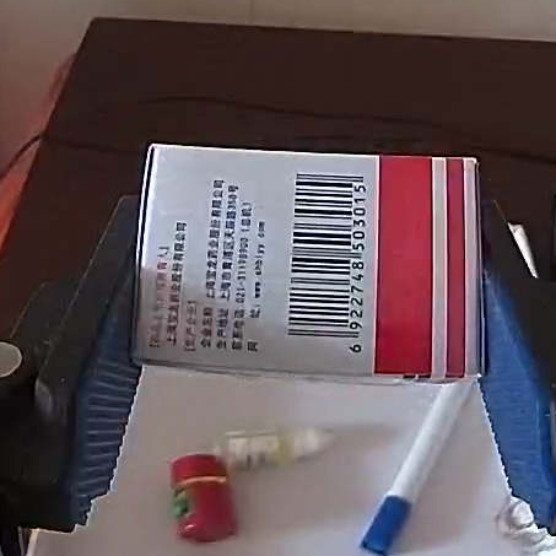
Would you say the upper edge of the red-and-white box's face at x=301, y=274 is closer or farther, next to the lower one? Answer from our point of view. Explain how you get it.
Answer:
Normal (right, down, forward): x=-0.02, y=-0.16, z=-0.99
Result: farther
